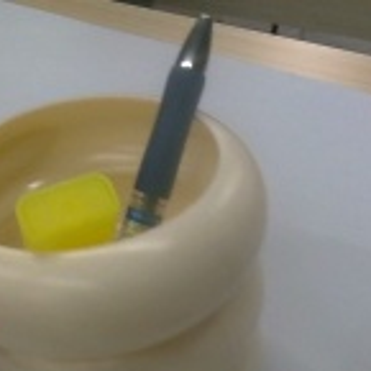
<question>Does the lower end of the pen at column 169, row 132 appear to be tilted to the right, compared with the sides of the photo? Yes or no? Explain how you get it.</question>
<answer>Ends: lower column 134, row 237; upper column 207, row 16
Result: No.</answer>
